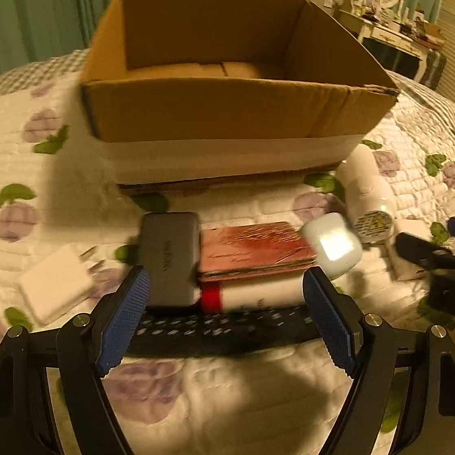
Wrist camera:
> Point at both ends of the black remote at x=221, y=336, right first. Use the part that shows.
x=317, y=320 and x=125, y=338
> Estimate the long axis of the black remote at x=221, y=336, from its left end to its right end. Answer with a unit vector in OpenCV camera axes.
(0.99, -0.06, 0.12)
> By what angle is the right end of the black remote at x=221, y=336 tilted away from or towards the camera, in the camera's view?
4° away
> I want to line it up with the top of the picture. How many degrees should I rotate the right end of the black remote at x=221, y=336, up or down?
turn it 5° down
